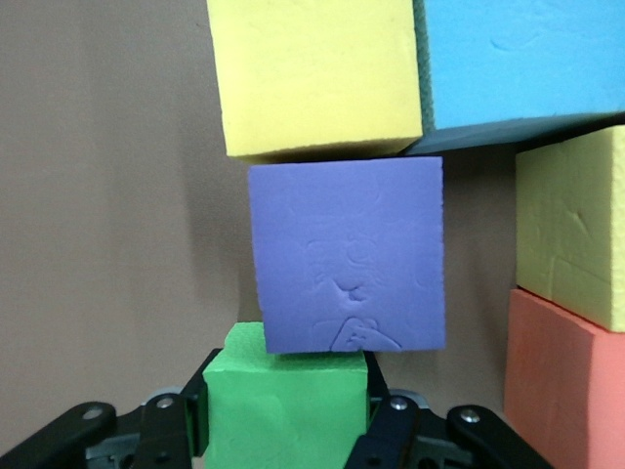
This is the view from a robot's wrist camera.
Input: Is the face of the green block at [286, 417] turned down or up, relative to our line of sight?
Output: down
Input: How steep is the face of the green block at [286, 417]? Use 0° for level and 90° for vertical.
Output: 3°
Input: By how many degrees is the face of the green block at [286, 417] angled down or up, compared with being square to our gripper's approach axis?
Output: 1° down
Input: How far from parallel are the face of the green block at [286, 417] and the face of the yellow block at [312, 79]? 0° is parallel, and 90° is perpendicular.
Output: 2°
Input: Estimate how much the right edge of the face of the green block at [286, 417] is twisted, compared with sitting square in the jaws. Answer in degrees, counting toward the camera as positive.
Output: 1
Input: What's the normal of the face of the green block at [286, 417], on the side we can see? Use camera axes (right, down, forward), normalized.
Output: x=-0.03, y=0.10, z=-0.99
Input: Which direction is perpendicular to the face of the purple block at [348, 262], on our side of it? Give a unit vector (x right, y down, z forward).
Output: x=-0.07, y=0.09, z=-0.99
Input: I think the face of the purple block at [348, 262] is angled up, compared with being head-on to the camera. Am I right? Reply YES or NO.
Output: NO
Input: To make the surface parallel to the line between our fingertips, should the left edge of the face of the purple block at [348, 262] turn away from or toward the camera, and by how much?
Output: turn it 3° toward the camera
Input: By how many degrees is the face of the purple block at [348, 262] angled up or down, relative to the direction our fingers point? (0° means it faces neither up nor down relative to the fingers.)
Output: 1° down
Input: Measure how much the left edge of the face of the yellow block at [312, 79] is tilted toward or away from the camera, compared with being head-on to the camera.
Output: 3° away
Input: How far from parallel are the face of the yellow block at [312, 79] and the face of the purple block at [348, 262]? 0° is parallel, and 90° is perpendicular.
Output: 2°
